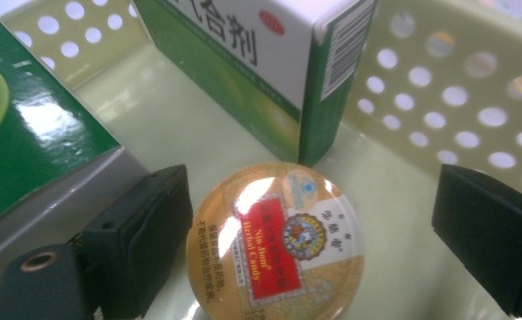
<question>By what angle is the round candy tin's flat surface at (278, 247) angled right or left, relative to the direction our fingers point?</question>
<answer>1 deg right</answer>
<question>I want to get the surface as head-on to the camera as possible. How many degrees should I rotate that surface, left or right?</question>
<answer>0 deg</answer>
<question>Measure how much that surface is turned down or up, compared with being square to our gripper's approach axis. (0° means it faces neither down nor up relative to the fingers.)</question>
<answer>43 deg up</answer>
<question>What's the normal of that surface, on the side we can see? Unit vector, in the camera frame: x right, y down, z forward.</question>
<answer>(-0.05, -0.42, -0.91)</answer>
